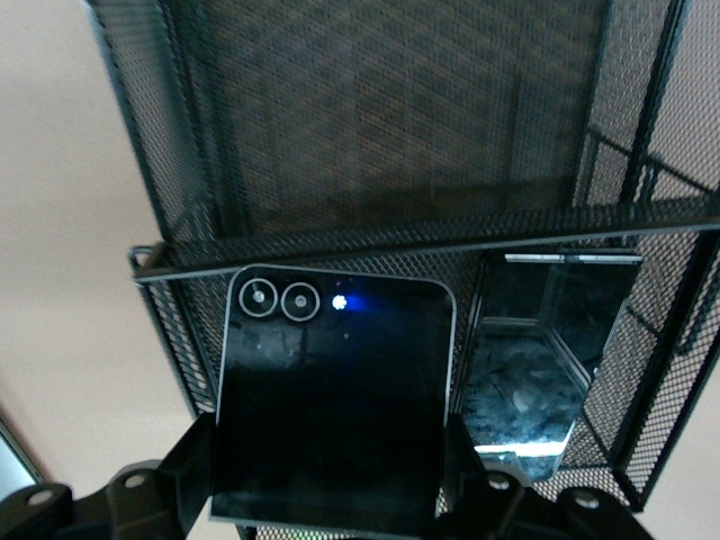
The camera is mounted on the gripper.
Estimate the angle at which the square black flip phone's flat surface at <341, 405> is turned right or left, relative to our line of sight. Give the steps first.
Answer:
Normal (right, down, forward): (-0.03, -0.01, -1.00)
Result: 4 deg left
